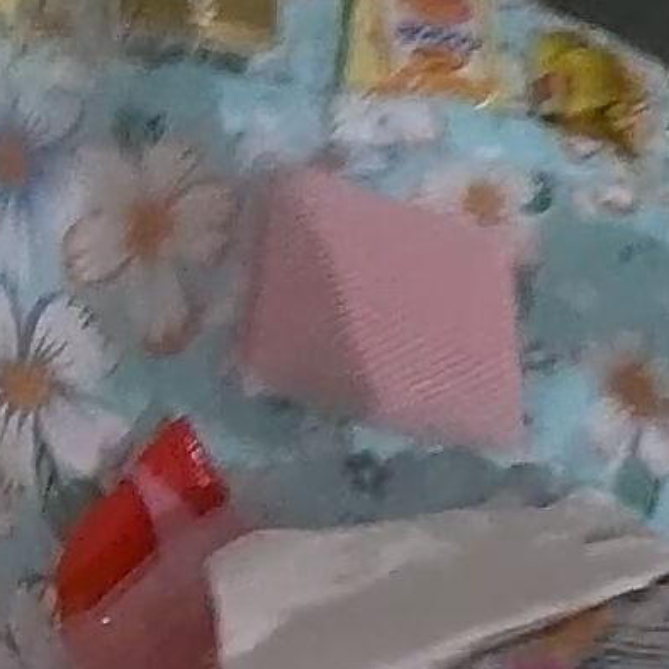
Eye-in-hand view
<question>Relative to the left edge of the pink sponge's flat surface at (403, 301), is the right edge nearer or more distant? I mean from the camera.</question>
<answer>More distant</answer>
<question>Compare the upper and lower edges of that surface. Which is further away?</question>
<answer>Upper</answer>
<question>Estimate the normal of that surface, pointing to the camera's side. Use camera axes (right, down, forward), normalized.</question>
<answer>(0.38, -0.44, -0.81)</answer>
